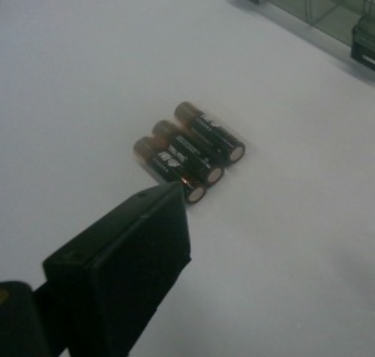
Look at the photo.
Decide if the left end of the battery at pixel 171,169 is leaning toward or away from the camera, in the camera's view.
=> Away.
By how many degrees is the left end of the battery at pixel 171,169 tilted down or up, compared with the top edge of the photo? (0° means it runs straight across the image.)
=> Up by 39°.
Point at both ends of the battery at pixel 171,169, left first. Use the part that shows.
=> 137,142 and 203,195
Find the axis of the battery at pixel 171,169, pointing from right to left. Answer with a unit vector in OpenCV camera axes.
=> x=-0.64, y=-0.54, z=0.54
